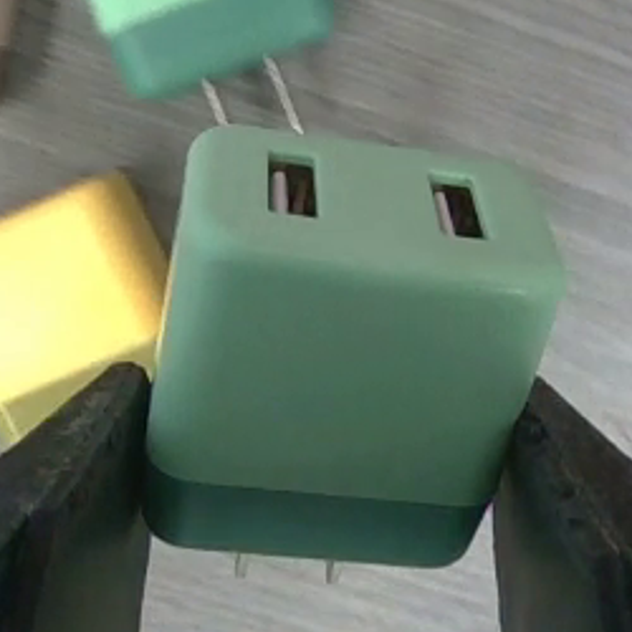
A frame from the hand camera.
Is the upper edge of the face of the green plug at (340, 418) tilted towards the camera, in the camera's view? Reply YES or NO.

YES

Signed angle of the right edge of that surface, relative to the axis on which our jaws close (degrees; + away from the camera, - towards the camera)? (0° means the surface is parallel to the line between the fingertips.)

2

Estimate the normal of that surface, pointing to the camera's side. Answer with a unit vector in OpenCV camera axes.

(0.02, 0.62, -0.79)

